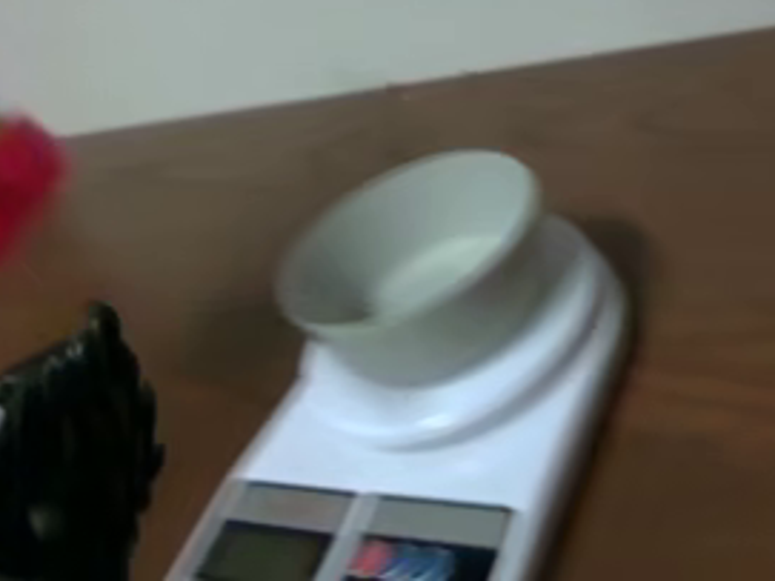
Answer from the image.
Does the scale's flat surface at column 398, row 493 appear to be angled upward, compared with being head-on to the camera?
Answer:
Yes
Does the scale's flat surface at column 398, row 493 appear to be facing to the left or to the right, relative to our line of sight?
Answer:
To the left
